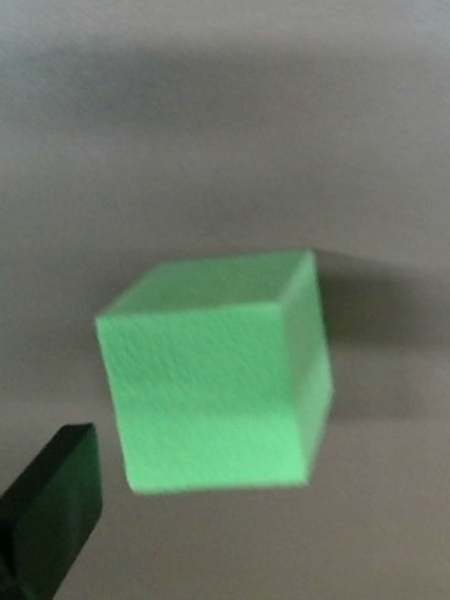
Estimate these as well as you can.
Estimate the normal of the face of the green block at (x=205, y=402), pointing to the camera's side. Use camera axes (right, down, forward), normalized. (-0.24, 0.30, -0.92)
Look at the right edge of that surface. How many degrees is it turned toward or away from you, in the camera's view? Toward by 17 degrees.
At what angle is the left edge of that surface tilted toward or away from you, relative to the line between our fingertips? Away by 5 degrees.
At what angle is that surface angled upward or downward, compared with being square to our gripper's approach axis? Down by 1 degree.
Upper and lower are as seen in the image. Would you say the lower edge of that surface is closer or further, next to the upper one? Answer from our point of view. Further.
